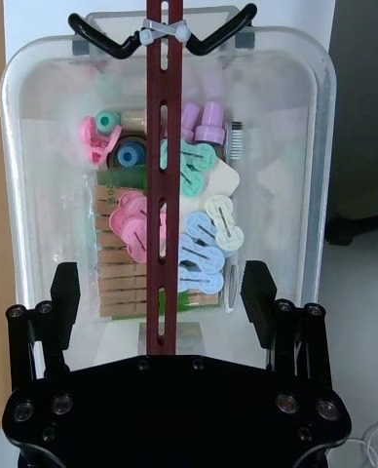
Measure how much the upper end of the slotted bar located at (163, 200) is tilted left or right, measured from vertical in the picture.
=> right by 1°
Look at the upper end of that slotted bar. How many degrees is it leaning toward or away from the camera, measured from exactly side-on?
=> toward the camera by 16°
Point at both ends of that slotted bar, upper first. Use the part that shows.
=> (164, 37) and (160, 353)
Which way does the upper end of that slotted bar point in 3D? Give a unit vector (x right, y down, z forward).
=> [0.03, -0.95, -0.32]
